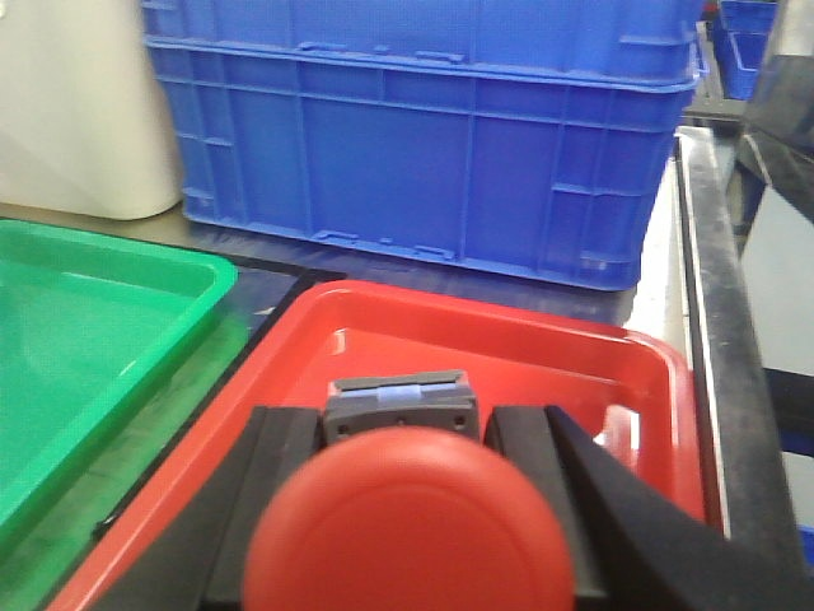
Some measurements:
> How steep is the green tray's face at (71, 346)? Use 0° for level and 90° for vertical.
1°.
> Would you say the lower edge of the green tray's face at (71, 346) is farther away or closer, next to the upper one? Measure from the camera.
Closer.
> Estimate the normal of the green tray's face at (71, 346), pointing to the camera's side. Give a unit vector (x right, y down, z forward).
x=-0.02, y=-0.80, z=-0.60
